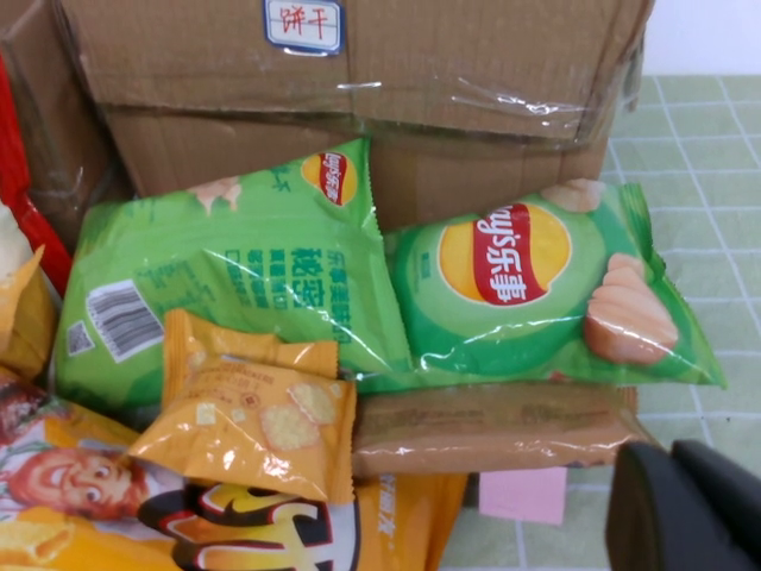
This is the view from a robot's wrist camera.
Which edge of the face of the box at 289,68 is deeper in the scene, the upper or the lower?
Lower.
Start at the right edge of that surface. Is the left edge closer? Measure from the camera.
Nope.
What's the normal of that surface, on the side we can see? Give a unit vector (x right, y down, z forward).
x=-0.19, y=0.73, z=-0.66
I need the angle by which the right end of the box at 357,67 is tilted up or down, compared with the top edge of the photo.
4 degrees down.
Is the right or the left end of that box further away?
Left.
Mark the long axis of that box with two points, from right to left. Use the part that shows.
640,85 and 65,47
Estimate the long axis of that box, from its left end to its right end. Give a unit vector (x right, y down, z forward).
x=0.98, y=0.11, z=-0.14
